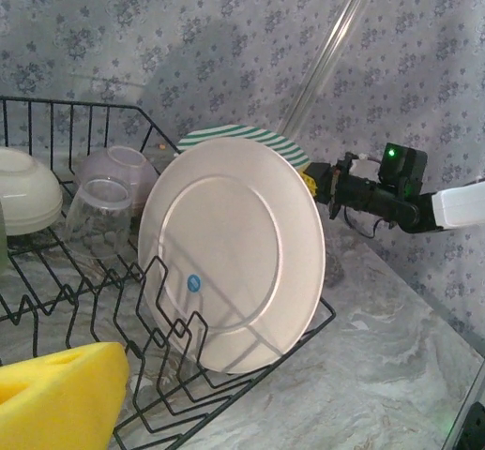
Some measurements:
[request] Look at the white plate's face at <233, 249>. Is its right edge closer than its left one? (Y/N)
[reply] Y
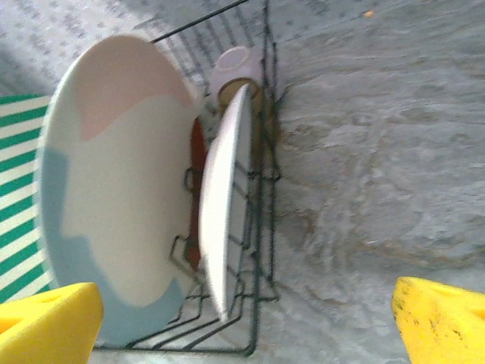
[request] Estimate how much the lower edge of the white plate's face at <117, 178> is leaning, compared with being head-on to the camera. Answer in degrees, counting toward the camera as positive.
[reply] 3
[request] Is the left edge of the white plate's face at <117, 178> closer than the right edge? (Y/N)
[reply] Y
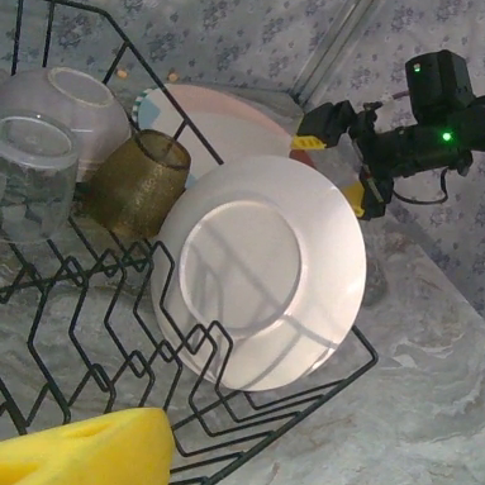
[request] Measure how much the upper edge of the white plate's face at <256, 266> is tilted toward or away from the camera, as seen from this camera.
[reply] 7° away
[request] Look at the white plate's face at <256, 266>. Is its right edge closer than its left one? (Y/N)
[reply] Y
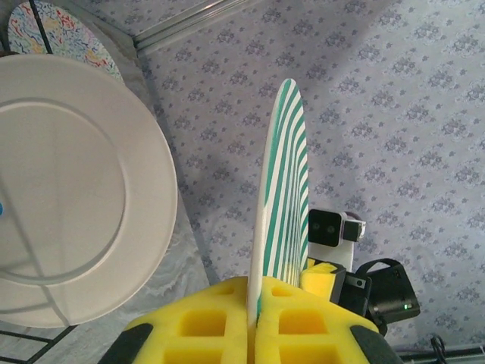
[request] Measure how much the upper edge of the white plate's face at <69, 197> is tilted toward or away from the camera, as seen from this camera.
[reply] 7° toward
